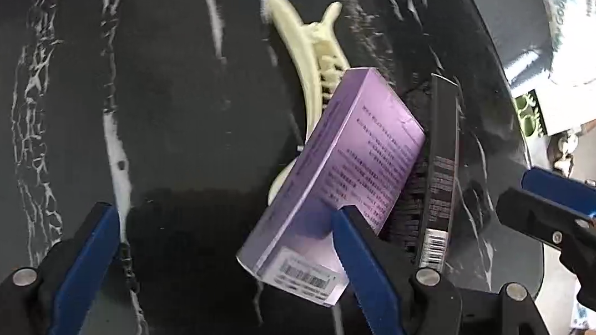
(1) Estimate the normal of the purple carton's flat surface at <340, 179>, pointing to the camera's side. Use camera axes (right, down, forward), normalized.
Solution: [0.54, 0.16, -0.82]
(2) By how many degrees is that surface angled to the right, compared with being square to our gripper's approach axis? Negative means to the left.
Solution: 20
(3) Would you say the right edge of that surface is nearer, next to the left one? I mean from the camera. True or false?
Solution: false
